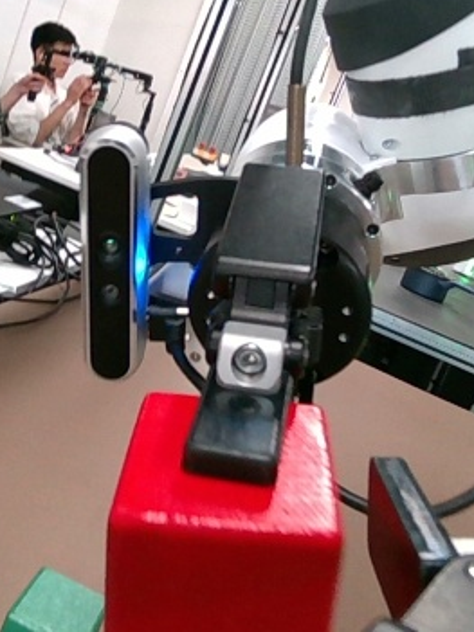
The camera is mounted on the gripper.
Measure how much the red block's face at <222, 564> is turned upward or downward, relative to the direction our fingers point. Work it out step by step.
Normal (right, down, forward): (-0.02, 0.34, -0.94)
Fingers: (-0.04, -0.24, 0.97)
Result: 6 degrees down

